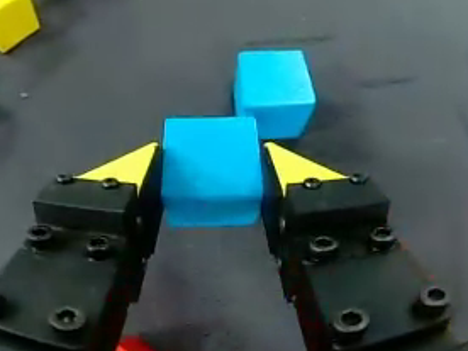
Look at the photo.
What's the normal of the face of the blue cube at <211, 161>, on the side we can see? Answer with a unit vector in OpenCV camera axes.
x=0.06, y=-0.44, z=-0.89
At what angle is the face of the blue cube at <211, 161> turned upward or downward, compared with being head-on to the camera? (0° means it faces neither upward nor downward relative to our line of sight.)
upward by 28 degrees
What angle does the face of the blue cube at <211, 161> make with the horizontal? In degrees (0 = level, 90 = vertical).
4 degrees
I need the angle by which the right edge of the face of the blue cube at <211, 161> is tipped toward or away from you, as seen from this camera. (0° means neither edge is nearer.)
0 degrees
